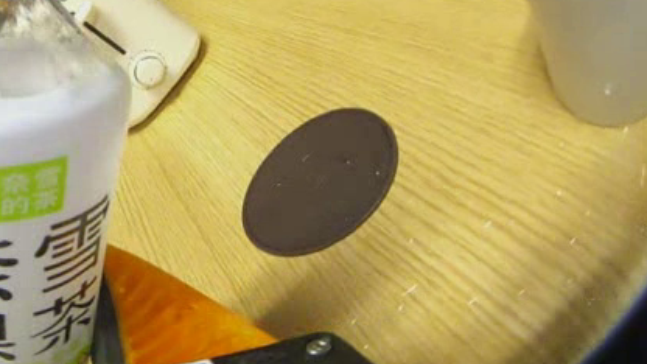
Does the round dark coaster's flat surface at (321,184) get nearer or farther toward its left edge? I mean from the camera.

farther

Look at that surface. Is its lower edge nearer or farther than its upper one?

nearer

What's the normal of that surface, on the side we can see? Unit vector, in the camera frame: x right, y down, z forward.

x=-0.48, y=-0.47, z=-0.74

